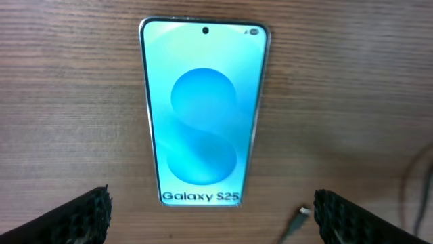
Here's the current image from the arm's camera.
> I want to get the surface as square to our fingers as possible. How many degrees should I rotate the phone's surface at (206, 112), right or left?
Turn it left by 3°.
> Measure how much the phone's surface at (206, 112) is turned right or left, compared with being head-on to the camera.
0°.
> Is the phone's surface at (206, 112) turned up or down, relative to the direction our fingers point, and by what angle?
Down by 4°.
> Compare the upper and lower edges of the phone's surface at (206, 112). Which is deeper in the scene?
Lower.
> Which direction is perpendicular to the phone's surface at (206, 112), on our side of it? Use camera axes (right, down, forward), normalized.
(0.04, 0.50, -0.87)
